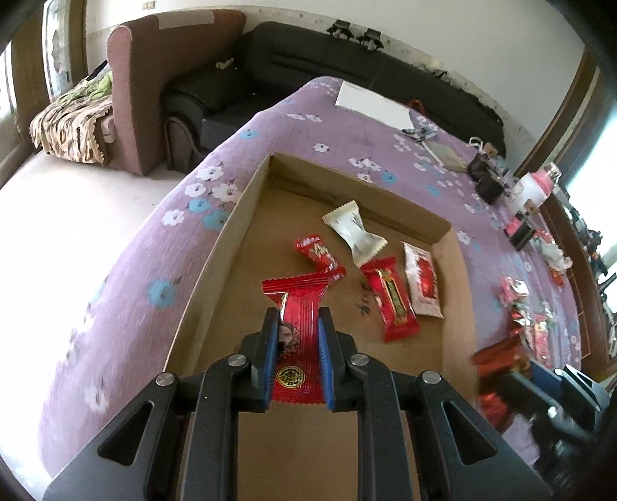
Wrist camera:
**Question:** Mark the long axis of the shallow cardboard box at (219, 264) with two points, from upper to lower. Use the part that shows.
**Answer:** (271, 157) and (179, 375)

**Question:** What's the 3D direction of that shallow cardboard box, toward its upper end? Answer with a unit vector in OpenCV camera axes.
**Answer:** x=0.18, y=-0.80, z=0.57

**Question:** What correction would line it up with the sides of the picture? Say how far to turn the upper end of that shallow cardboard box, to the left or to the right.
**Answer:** Turn it left by 23°

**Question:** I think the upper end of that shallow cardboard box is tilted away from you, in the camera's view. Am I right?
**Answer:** Yep

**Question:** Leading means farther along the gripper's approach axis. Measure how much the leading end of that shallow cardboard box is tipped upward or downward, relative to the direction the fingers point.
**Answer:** Up by 40°

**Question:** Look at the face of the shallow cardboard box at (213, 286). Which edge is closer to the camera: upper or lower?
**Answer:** Upper

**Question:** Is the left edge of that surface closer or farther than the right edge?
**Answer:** Closer

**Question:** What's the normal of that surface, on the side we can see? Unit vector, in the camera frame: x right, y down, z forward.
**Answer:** x=0.98, y=0.19, z=-0.03

